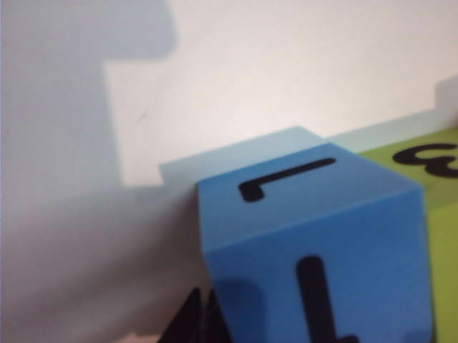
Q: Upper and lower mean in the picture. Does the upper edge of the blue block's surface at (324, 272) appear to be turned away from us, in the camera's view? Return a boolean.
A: False
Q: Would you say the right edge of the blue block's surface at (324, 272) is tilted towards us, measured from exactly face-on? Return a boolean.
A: False
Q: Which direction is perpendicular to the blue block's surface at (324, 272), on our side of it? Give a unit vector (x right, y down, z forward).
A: (0.11, 0.25, -0.96)
